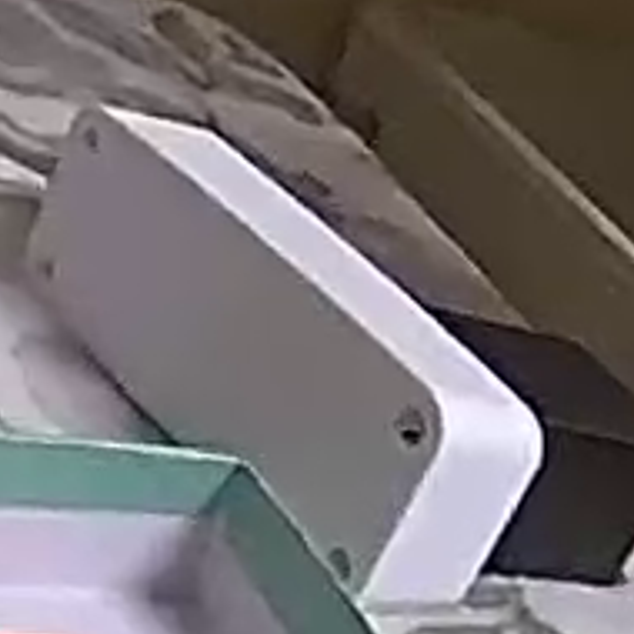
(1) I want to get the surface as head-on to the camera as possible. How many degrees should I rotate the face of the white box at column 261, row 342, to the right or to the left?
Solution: turn it to the right by 45 deg
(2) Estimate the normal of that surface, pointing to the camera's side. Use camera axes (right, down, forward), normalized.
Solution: x=-0.69, y=-0.10, z=-0.72
